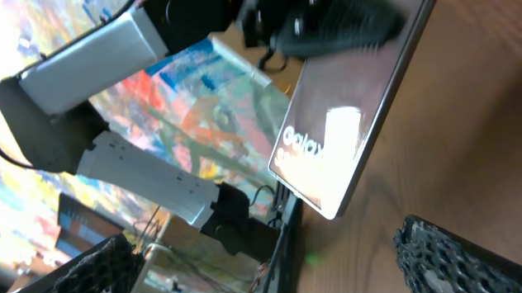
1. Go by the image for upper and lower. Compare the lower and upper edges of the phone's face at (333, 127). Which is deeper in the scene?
the upper edge
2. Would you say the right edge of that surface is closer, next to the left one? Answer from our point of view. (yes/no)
yes
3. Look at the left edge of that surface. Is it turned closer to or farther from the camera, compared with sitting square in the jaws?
farther from the camera
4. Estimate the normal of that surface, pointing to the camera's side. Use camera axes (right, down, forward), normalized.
(-0.83, -0.15, -0.54)
